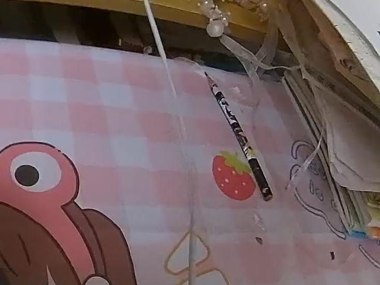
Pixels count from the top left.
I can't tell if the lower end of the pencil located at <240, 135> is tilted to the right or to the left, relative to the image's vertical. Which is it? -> Right
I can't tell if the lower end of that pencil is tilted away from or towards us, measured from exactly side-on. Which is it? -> Towards
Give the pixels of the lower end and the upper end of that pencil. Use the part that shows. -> <269, 200> and <205, 73>
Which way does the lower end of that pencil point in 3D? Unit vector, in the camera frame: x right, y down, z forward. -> [0.34, 0.76, -0.55]
